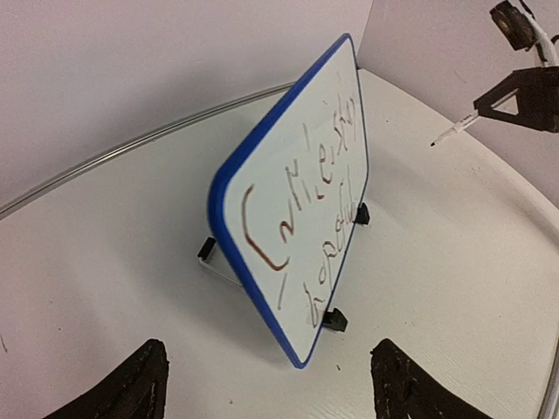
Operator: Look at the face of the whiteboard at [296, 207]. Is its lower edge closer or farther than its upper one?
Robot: farther
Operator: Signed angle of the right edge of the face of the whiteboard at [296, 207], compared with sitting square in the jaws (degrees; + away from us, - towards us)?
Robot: 63
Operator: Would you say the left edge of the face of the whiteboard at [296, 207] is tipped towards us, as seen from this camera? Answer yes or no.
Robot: yes
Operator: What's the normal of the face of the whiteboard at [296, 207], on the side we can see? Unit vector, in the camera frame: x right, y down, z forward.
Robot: x=0.90, y=0.09, z=-0.43
